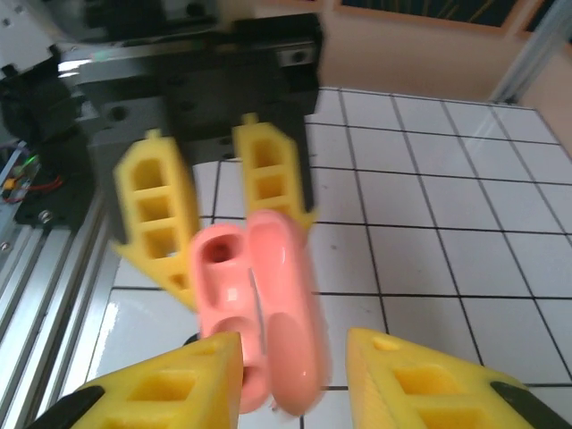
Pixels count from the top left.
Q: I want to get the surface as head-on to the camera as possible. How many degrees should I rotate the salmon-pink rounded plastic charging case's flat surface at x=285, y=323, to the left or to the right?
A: Turn it 48° right.
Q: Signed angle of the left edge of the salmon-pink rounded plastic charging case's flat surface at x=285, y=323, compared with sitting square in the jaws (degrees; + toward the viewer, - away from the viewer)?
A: -47
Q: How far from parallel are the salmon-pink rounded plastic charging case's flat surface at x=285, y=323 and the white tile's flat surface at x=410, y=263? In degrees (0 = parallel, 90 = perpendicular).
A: 63°.
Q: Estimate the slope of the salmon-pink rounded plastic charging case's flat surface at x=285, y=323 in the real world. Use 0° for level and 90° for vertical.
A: 63°.
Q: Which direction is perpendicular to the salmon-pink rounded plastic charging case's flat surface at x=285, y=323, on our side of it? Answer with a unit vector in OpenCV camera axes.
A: x=-0.74, y=-0.03, z=-0.68
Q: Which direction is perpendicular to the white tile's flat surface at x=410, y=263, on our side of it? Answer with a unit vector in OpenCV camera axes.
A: x=0.13, y=-0.59, z=-0.79
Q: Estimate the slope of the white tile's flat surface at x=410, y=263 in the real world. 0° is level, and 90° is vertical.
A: 0°.
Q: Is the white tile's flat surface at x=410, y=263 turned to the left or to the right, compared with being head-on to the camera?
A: Right.
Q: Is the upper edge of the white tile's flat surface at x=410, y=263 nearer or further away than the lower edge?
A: Further away.
